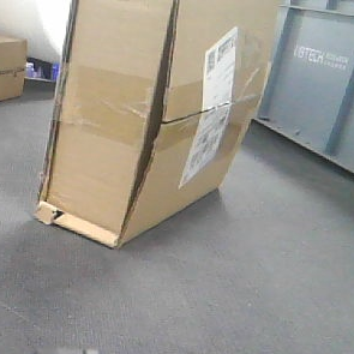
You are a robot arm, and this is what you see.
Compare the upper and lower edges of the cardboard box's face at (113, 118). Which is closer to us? the upper edge
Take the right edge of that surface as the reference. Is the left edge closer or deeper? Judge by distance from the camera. deeper
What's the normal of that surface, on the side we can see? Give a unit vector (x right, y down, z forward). x=-0.46, y=0.23, z=-0.86
